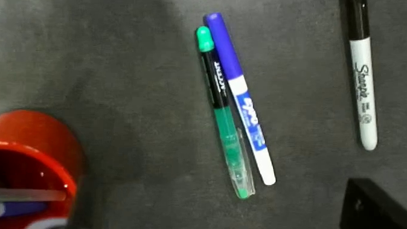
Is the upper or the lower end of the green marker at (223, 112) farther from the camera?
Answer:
Lower.
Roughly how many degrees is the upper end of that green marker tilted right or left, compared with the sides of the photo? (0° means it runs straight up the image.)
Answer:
15 deg left.
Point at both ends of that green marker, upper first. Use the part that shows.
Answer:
(201, 26) and (246, 198)
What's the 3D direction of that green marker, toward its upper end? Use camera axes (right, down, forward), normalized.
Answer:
[-0.26, -0.91, -0.31]
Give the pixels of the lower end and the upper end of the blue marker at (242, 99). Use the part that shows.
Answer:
(271, 184) and (213, 12)
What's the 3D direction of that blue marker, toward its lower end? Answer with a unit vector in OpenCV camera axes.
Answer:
[0.33, 0.87, 0.36]
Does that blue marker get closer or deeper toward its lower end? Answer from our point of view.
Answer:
Deeper.
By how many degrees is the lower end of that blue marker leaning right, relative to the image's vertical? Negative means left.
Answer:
19
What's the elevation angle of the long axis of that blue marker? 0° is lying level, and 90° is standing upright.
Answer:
1 deg.
